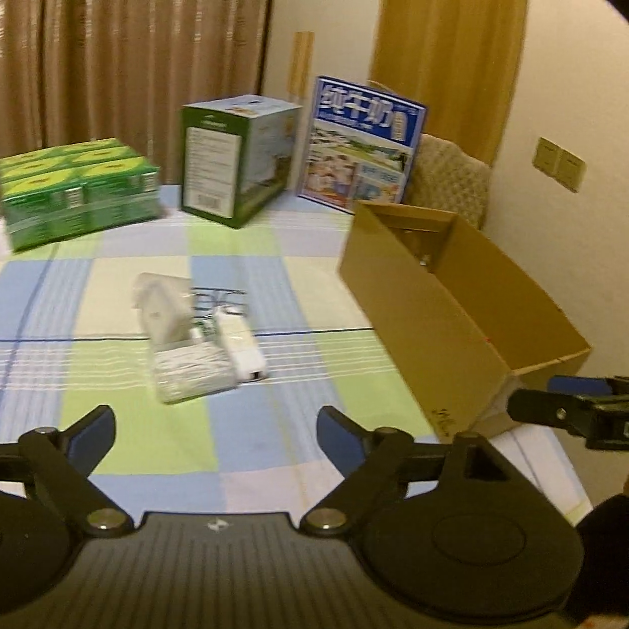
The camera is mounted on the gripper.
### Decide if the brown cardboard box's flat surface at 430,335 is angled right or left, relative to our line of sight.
left

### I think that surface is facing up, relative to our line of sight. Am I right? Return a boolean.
false

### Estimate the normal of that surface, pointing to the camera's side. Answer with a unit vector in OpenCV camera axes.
(-0.92, 0.08, -0.39)

